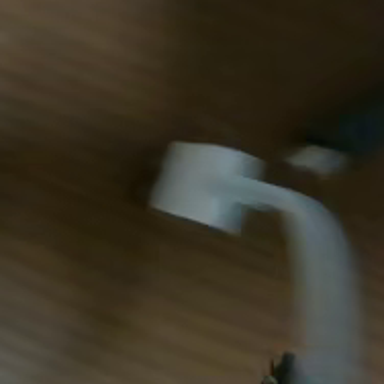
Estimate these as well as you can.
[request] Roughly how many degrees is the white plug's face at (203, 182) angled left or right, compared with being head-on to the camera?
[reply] 22 degrees right
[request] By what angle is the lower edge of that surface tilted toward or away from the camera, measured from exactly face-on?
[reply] 1 degree away
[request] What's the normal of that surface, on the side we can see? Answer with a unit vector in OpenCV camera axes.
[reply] [0.36, 0.03, -0.93]
